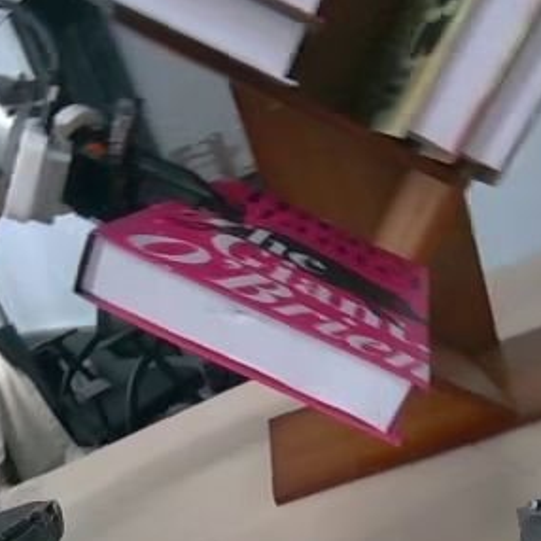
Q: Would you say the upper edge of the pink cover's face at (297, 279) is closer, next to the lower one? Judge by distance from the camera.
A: No.
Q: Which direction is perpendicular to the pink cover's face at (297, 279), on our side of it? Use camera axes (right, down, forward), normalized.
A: x=0.36, y=-0.88, z=-0.31
